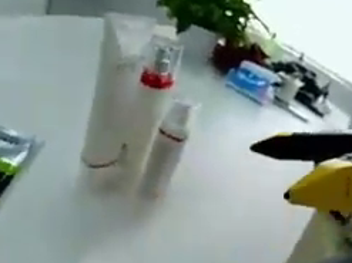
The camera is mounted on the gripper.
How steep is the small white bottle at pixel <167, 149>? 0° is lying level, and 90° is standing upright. 89 degrees
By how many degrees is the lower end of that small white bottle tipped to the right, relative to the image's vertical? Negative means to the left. -21
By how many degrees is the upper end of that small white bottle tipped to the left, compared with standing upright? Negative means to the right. 0
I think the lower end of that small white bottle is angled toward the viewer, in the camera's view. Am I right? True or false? false
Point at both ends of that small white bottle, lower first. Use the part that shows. <148, 197> and <186, 101>
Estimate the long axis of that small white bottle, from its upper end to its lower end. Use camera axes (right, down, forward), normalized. x=-0.34, y=0.85, z=0.41
